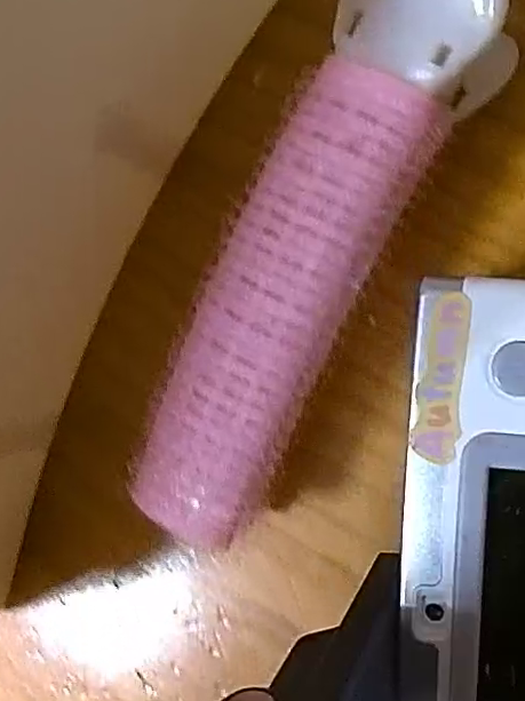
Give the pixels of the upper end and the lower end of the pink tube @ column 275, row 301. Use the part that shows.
column 396, row 76 and column 179, row 538

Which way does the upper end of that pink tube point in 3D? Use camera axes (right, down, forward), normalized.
[0.41, -0.89, -0.20]

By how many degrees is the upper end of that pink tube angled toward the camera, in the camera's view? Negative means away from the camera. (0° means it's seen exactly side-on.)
8

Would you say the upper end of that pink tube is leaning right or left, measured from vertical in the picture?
Right

